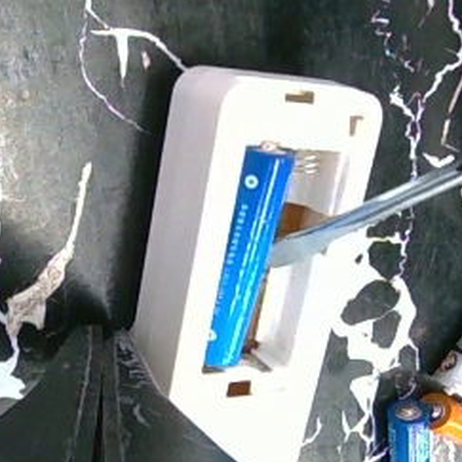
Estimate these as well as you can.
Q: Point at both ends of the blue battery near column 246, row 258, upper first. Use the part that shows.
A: column 273, row 144 and column 219, row 370
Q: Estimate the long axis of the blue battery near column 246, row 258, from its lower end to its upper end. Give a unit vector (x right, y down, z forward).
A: x=0.21, y=-0.94, z=-0.28
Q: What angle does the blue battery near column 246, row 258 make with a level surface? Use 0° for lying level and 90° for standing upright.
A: 2 degrees.
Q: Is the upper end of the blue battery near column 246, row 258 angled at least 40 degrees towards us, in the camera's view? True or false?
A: False.
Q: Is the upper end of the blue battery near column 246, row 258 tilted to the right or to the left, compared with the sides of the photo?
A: To the right.
